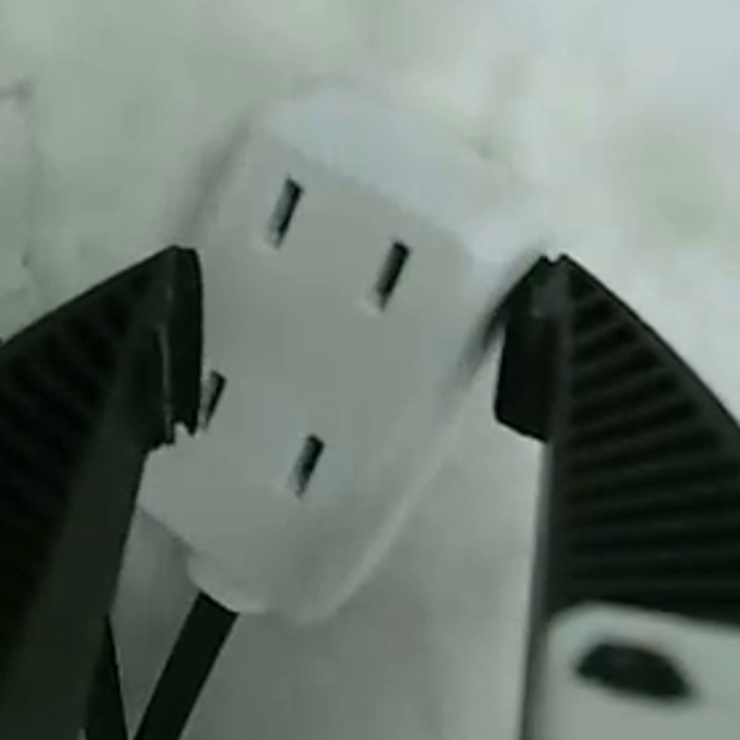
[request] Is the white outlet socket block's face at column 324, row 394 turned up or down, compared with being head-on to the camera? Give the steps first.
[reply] Normal (right, down, forward): [-0.25, 0.36, -0.90]
Result: down
